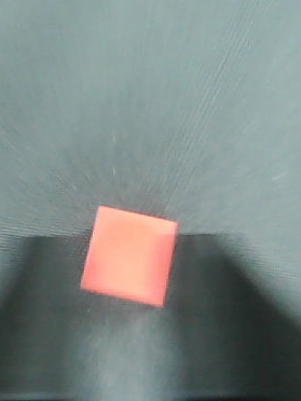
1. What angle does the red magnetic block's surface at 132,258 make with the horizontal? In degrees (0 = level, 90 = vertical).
2 deg.
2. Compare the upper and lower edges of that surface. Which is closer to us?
Lower.
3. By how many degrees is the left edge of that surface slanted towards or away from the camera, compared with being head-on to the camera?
2 deg towards.
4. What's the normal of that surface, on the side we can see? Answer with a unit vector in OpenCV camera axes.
x=0.07, y=-0.24, z=-0.97
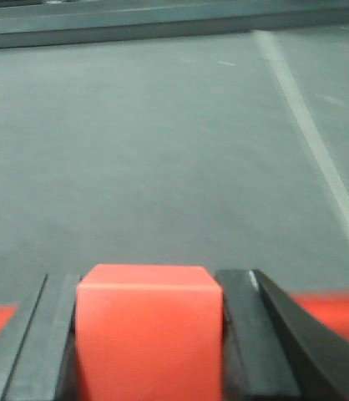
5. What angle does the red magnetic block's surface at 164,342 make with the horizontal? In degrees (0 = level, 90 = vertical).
49 deg.
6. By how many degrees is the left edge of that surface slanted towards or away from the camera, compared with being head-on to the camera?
2 deg towards.
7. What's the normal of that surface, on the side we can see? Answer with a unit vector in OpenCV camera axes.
x=0.07, y=-0.03, z=-1.00
